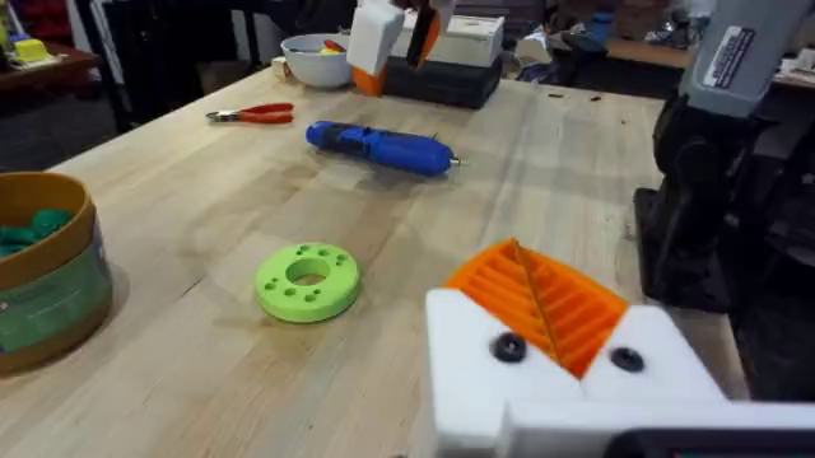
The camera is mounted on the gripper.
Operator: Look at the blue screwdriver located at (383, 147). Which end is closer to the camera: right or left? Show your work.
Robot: Ends: right (458, 164); left (306, 129)
Axis, left to right (right, down, forward): [0.89, 0.26, -0.37]
Result: Right.
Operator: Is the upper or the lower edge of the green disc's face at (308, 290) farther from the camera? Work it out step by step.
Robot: Normal (right, down, forward): [0.03, -0.81, -0.59]
Result: Upper.
